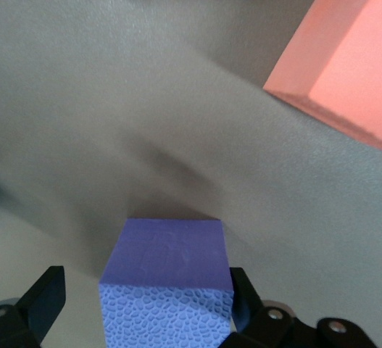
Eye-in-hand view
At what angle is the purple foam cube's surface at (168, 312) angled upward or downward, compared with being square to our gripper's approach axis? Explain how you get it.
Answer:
Normal (right, down, forward): x=0.02, y=0.30, z=-0.95
Fingers: x=-0.09, y=-0.08, z=0.99
Result: 13 degrees downward.
